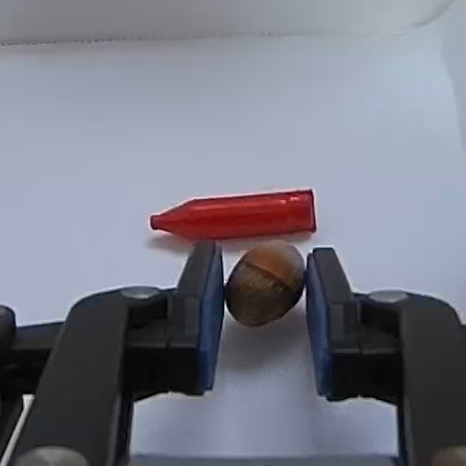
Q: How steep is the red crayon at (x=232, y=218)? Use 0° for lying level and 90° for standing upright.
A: 3°
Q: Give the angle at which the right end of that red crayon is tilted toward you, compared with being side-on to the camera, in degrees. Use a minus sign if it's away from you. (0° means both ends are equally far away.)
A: 9
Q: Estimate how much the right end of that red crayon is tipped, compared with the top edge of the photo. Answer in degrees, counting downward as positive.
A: -5
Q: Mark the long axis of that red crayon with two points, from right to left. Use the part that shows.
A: (x=315, y=210) and (x=150, y=225)
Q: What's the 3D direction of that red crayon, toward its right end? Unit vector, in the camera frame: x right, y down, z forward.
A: [0.98, -0.09, -0.16]
